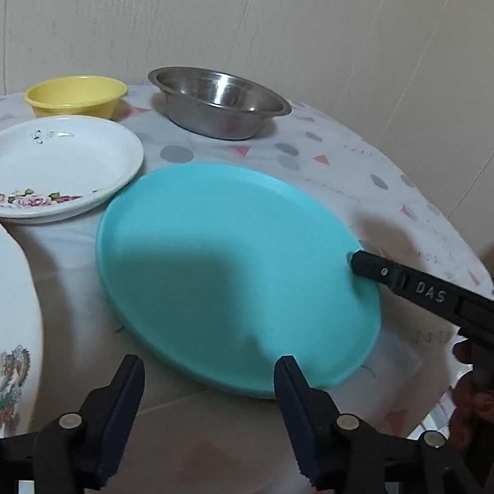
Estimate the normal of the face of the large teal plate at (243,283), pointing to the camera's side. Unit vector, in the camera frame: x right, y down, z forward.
[0.33, -0.67, -0.66]
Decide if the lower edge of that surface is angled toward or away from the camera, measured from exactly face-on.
toward the camera
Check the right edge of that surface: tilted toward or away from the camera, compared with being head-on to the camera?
away from the camera
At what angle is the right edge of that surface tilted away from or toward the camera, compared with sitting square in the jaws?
away from the camera by 13°
